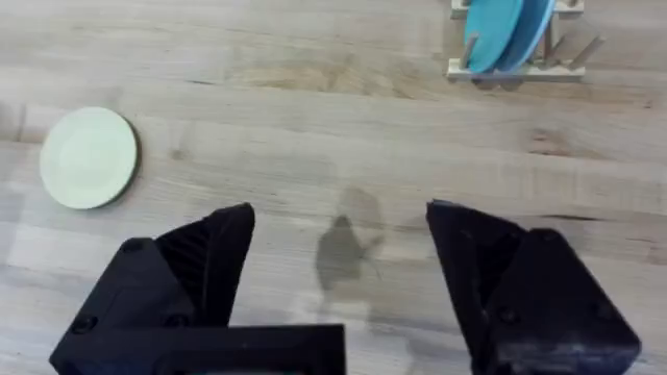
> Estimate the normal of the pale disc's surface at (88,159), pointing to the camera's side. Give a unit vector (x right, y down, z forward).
x=-0.14, y=-0.13, z=-0.98
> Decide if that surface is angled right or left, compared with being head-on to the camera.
Left.
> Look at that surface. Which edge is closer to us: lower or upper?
The lower edge.
